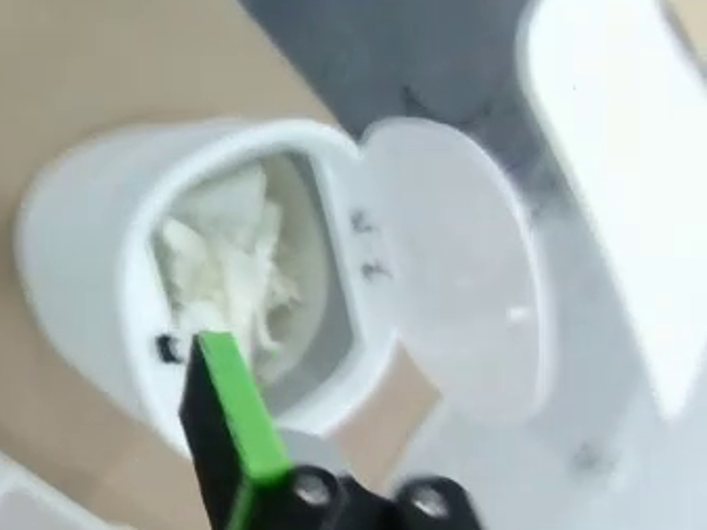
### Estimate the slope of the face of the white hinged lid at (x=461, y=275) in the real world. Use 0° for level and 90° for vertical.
73°

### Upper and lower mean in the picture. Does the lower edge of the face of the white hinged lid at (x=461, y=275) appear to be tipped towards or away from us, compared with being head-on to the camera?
away

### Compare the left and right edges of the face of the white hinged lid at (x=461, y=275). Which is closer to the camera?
right

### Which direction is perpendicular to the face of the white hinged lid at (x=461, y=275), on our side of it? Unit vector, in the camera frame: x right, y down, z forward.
(-0.88, 0.32, -0.34)

